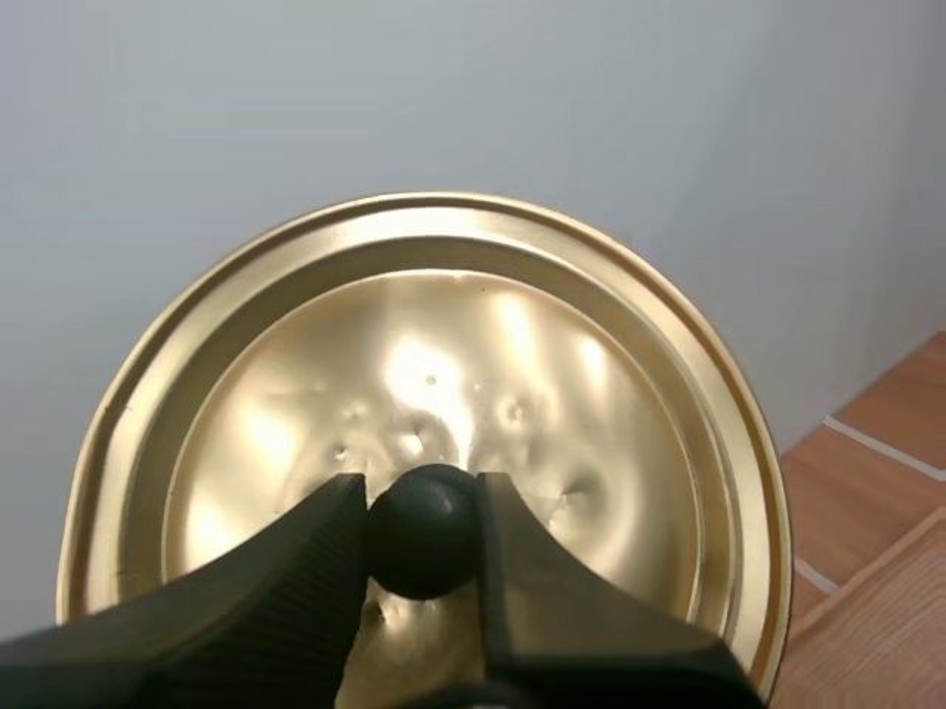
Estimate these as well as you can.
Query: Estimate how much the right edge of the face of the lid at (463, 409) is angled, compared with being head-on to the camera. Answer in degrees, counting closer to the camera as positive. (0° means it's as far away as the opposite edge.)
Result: 3
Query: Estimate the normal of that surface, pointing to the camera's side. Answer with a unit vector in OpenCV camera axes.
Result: (-0.03, -0.19, -0.98)
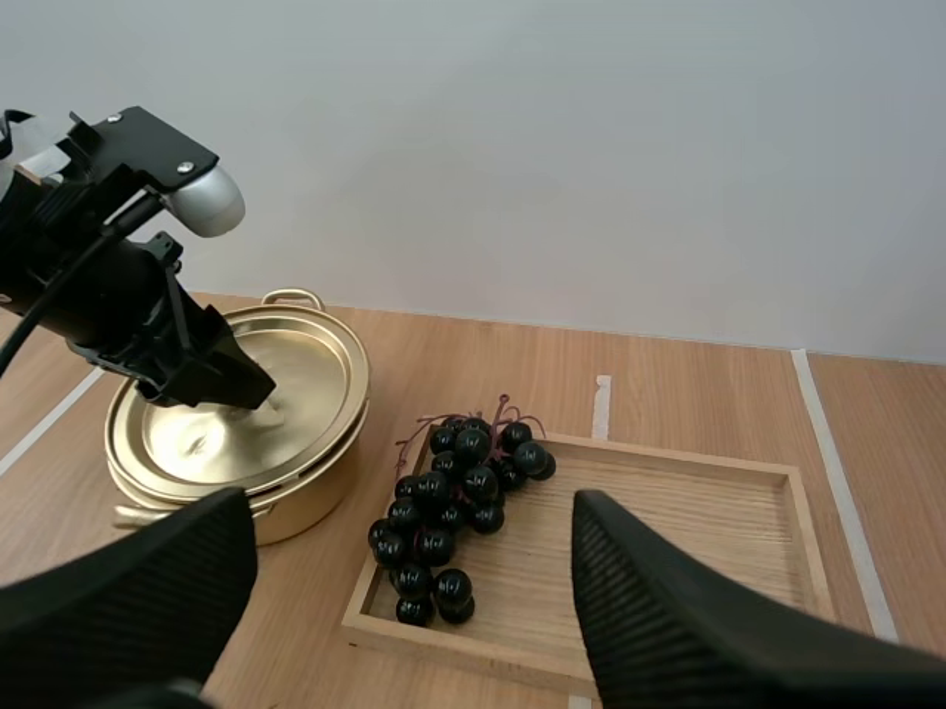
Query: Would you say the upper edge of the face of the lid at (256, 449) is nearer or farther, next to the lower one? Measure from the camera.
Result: farther
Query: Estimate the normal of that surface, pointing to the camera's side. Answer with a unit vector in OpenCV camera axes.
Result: (-0.07, -0.73, -0.68)
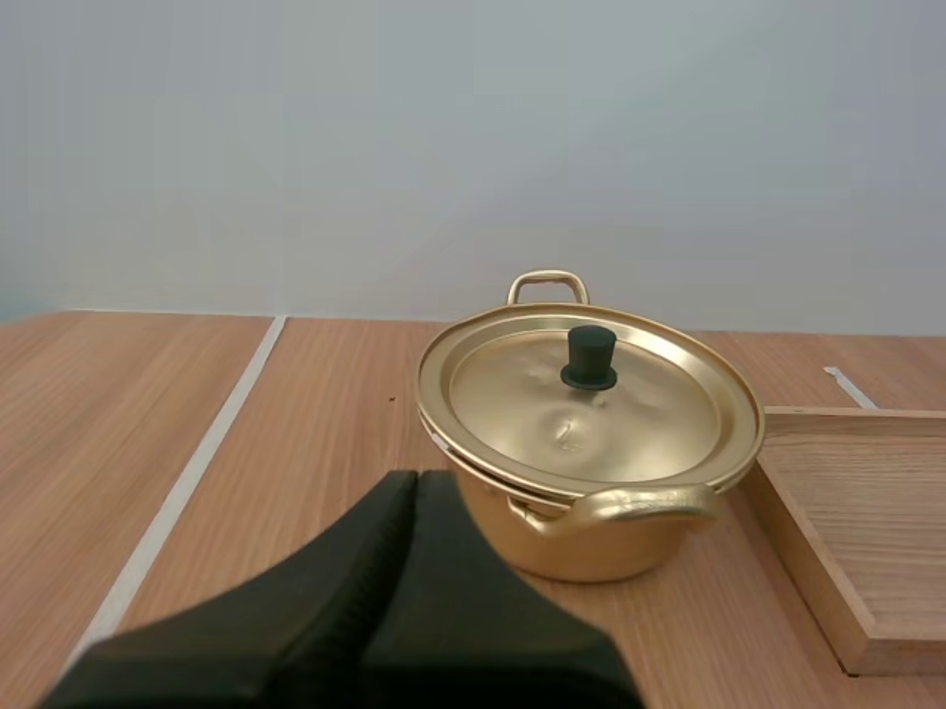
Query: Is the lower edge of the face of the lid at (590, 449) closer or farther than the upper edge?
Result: closer
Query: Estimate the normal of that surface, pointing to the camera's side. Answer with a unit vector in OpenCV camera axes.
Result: (0.03, -0.84, -0.54)
